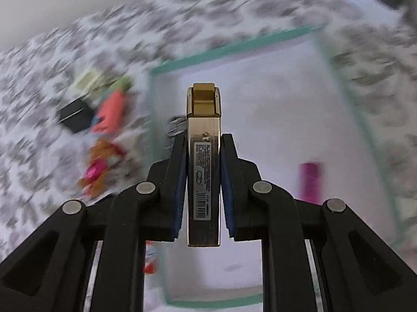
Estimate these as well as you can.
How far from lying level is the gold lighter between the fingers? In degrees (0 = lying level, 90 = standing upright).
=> 23°.
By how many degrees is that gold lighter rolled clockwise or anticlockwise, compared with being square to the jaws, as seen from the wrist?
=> 0°.
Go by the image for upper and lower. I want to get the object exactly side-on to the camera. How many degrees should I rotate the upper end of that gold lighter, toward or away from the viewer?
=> Turn it away from the viewer by 6°.
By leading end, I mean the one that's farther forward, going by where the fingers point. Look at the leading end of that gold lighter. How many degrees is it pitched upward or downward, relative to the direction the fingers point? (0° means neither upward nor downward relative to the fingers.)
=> Up by 60°.
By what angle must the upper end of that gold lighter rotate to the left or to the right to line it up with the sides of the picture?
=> 0°.
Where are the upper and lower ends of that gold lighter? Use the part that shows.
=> (204,83) and (203,246)
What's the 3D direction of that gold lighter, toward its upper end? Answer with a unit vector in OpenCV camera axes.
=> x=0.00, y=-1.00, z=-0.05
